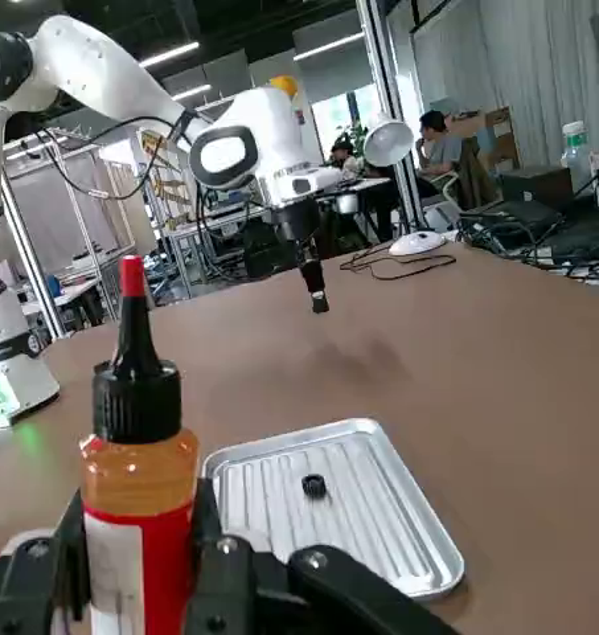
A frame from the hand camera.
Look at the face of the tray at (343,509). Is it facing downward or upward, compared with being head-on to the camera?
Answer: Up.
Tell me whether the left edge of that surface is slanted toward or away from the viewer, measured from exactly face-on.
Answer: Away.
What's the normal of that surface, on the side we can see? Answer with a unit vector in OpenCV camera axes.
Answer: x=-0.25, y=-0.93, z=-0.27
